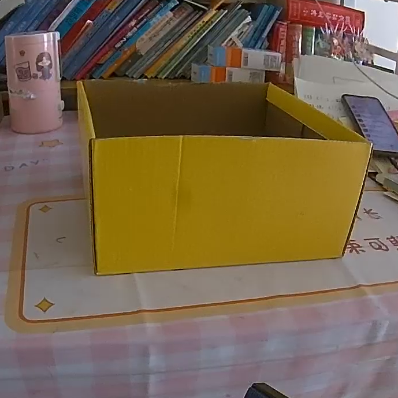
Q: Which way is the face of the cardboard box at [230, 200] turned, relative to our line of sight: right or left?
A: right
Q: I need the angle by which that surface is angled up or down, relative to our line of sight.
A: 30° down
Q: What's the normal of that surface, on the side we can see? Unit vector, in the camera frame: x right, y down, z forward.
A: x=0.28, y=0.46, z=-0.84
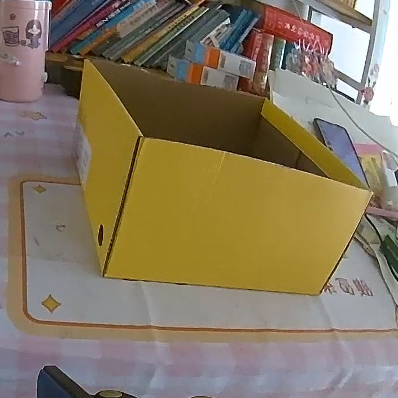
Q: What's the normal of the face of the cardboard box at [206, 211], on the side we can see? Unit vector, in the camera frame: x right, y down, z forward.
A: x=0.33, y=0.53, z=-0.78
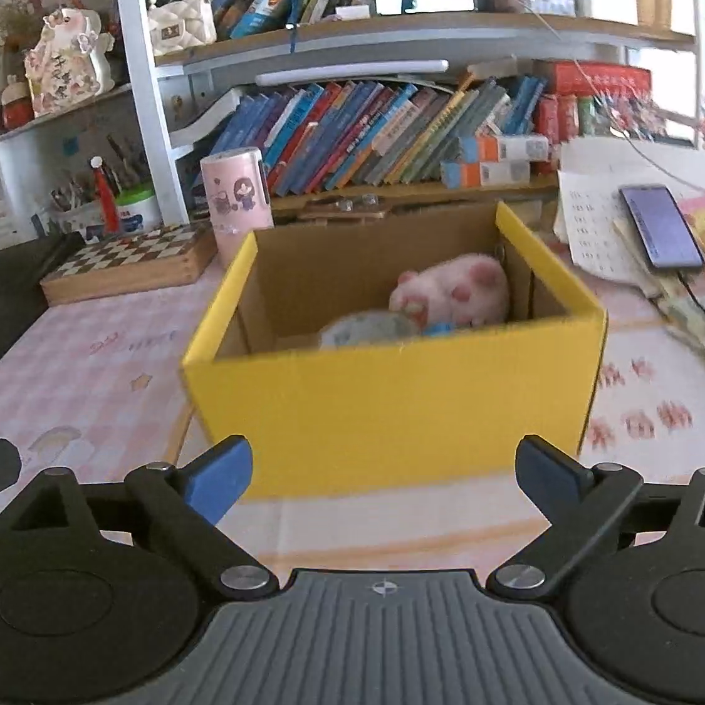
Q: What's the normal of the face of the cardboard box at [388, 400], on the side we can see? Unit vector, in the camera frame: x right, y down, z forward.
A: x=0.02, y=0.57, z=-0.82
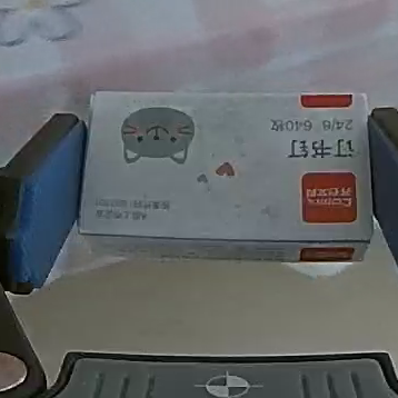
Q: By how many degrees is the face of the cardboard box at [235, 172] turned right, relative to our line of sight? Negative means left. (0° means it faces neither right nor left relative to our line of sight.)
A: -2
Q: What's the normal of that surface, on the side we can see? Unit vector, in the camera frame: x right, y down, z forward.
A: x=-0.08, y=-0.35, z=-0.93
